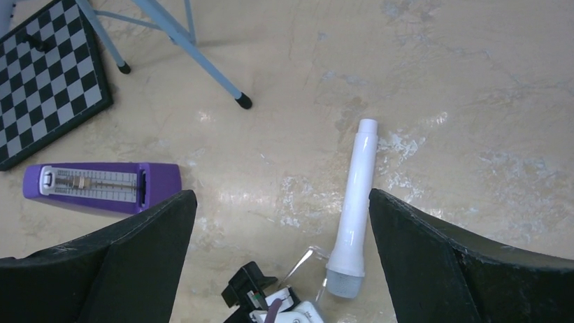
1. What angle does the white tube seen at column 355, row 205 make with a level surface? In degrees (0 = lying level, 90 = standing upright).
6 deg
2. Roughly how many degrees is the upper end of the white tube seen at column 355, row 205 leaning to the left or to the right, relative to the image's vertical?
Right by 9 deg
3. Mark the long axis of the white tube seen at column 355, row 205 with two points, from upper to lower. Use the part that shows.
column 369, row 119 and column 340, row 296
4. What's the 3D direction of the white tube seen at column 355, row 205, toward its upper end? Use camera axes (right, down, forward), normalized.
x=0.21, y=-0.95, z=0.22
